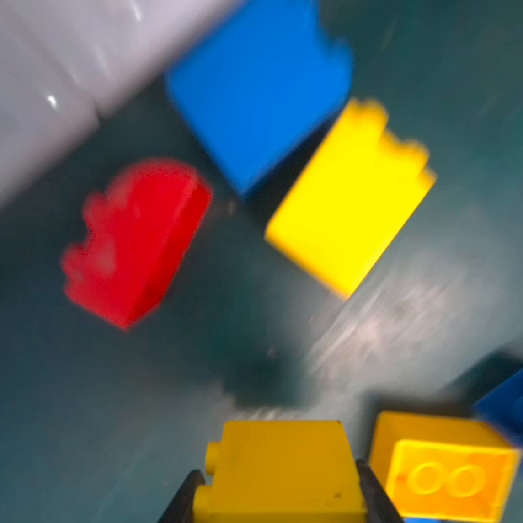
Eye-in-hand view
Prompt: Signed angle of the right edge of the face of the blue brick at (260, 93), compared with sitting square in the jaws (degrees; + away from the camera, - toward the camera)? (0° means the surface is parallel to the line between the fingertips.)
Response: 3

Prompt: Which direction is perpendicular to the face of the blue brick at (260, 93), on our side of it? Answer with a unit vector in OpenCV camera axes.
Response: [0.01, 0.15, -0.99]

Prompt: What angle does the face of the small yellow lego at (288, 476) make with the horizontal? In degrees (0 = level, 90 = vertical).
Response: 88°

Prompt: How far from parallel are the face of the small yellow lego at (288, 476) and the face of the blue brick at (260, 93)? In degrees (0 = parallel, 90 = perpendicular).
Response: 88°

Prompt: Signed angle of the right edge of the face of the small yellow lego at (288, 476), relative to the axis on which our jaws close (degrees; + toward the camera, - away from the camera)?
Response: -1

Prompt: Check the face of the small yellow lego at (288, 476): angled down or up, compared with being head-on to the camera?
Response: up

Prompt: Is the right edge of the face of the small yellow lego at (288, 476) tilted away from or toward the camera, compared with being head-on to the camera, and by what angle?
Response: 3° away

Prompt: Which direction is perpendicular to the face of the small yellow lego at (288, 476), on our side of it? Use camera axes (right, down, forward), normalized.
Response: [0.01, -0.98, -0.18]

